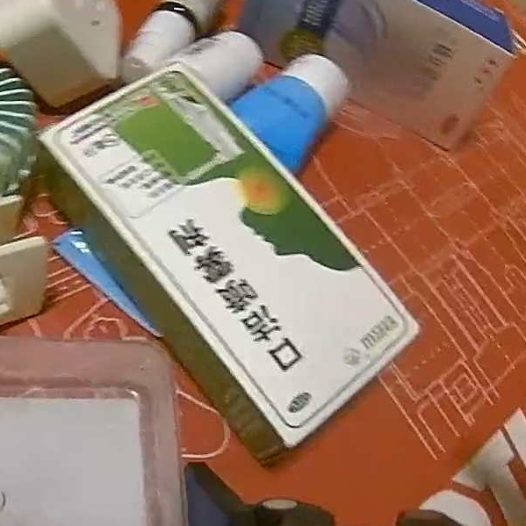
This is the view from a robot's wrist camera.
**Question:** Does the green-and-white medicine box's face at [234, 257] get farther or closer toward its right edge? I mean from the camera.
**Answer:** Farther.

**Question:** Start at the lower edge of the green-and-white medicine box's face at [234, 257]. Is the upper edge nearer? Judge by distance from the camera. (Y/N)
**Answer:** N

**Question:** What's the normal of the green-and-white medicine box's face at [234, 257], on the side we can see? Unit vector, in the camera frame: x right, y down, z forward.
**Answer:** (0.28, -0.44, -0.85)

